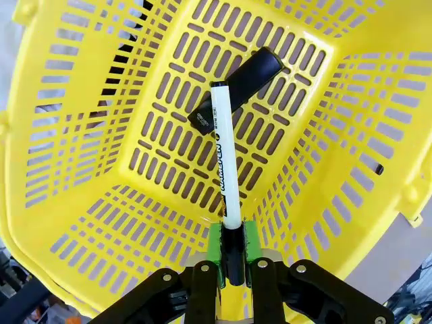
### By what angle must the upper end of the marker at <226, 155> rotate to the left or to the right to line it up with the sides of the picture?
turn it right by 6°

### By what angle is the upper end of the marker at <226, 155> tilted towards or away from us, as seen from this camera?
towards by 16°

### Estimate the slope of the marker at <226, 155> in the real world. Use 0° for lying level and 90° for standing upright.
1°

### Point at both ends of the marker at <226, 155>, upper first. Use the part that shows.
<219, 81> and <233, 229>

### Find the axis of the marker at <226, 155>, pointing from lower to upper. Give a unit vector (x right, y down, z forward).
(-0.11, -0.96, -0.27)

